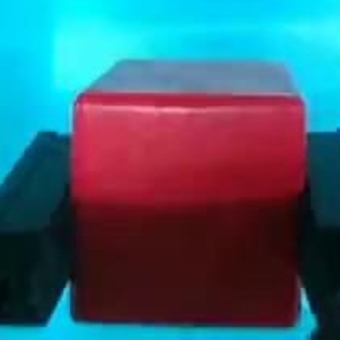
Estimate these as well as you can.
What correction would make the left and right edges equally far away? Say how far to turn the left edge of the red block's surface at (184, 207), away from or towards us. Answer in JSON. {"turn": "towards", "degrees": 6}
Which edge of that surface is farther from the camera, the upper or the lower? lower
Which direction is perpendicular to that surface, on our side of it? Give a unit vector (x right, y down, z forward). (-0.11, 0.40, -0.91)
